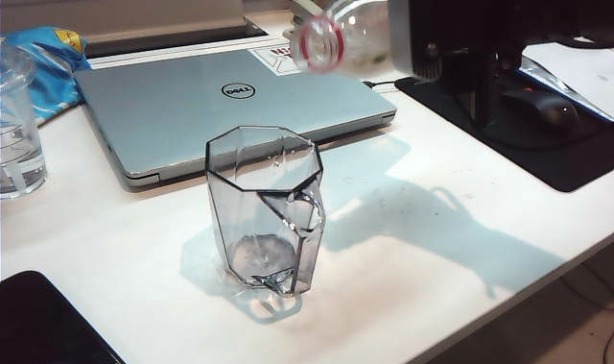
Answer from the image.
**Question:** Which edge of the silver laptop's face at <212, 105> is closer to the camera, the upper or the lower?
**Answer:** Lower

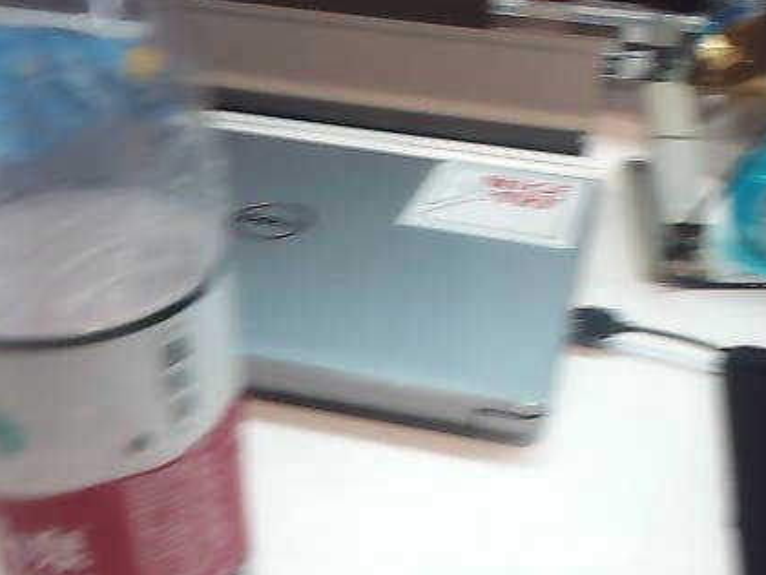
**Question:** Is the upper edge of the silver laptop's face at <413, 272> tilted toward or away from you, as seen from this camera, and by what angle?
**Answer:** Away by 60°

